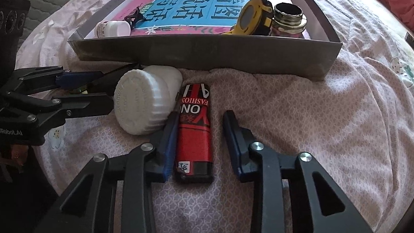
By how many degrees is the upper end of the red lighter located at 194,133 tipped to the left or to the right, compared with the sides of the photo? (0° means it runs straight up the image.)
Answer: 2° right
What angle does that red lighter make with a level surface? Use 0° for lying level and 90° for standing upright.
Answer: 3°
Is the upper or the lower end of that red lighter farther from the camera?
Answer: upper
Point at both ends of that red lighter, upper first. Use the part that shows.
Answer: 196,83 and 192,182
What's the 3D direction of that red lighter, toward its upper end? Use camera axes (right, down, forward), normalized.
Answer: (0.00, -0.88, 0.47)
